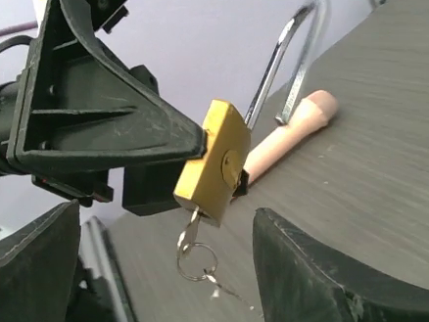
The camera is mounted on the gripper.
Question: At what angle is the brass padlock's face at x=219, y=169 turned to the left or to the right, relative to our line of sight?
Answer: 56° right

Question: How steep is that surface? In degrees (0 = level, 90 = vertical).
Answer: 74°

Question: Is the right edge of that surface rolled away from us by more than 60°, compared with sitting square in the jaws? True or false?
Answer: false

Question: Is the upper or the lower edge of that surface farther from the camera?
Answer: lower

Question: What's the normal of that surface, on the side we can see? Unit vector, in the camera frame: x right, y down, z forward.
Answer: x=0.81, y=0.16, z=-0.57

